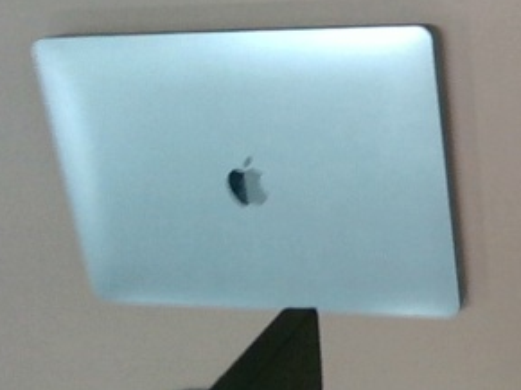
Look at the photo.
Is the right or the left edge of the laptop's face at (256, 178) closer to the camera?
the right edge
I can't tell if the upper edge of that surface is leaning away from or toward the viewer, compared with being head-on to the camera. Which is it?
toward the viewer
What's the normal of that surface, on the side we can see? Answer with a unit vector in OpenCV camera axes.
(-0.52, 0.38, -0.77)
